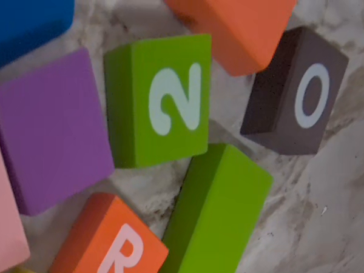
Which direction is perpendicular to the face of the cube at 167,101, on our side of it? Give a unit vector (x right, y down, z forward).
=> (0.66, 0.00, -0.75)
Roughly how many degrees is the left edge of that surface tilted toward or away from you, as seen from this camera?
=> Toward by 39 deg.
